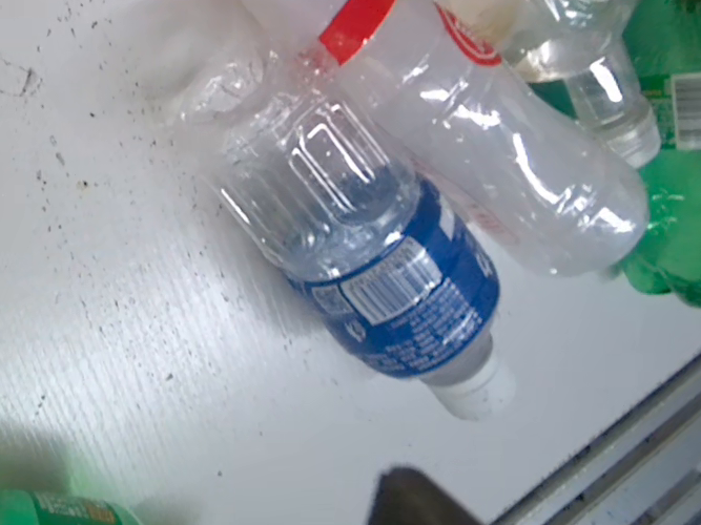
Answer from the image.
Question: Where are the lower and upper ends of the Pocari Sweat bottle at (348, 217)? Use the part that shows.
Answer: (499, 409) and (223, 60)

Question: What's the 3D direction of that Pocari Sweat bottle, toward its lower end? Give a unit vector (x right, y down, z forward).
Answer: x=0.53, y=0.68, z=0.50

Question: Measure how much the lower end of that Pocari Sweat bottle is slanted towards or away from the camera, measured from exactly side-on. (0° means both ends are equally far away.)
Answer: 30° away.

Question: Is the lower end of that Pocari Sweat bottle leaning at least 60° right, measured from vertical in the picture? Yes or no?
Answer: No.

